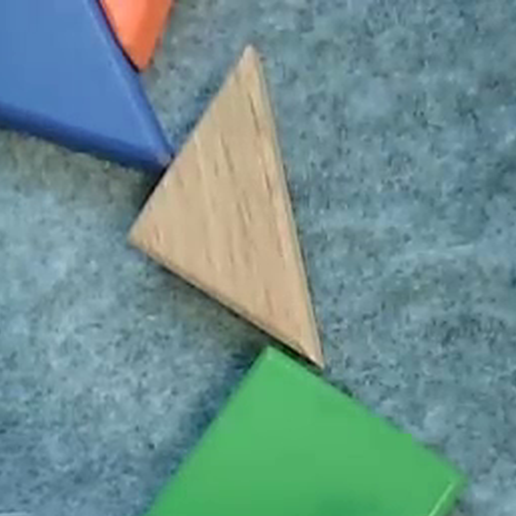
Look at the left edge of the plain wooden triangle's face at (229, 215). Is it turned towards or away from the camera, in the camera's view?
Away

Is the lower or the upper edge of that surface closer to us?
Lower

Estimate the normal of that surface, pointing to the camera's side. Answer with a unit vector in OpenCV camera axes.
x=-0.21, y=-0.28, z=-0.94

